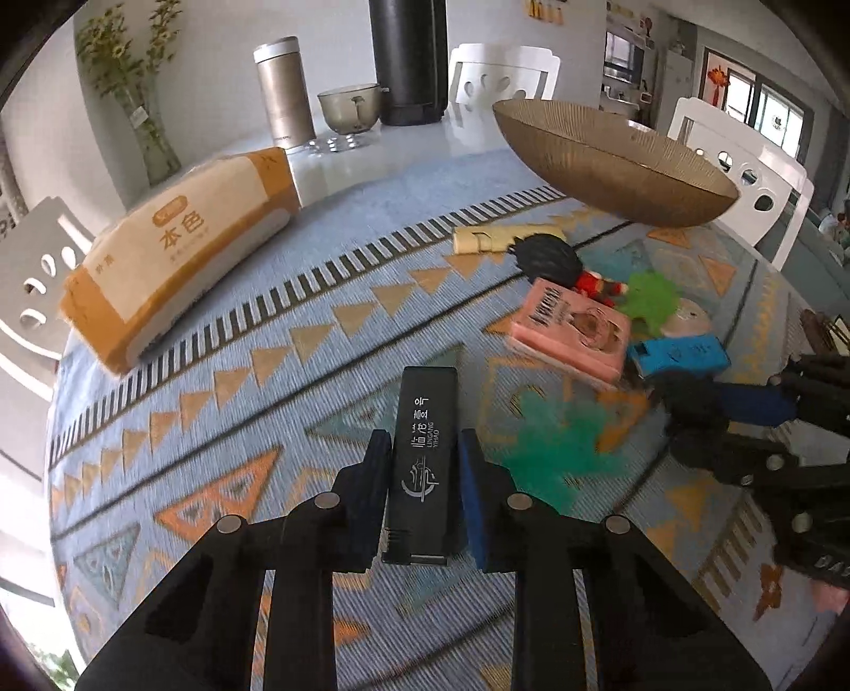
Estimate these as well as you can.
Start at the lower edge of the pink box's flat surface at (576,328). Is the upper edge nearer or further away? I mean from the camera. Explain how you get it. Normal (right, down, forward): (-0.05, -0.61, -0.79)
Result: further away
